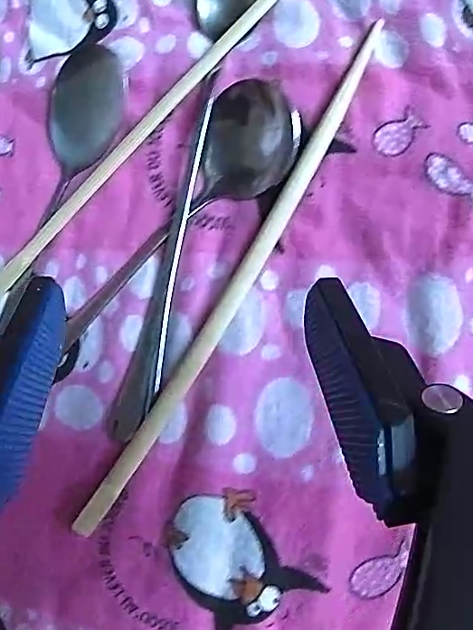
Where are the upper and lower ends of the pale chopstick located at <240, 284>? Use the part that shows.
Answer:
<381, 20> and <78, 534>
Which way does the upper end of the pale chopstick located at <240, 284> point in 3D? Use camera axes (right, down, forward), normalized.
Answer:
x=0.50, y=-0.86, z=-0.02
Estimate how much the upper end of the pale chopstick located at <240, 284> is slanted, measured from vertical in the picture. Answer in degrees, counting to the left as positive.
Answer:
-31
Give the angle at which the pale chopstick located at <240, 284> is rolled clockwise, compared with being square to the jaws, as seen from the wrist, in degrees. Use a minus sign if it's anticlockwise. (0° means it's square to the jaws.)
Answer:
34
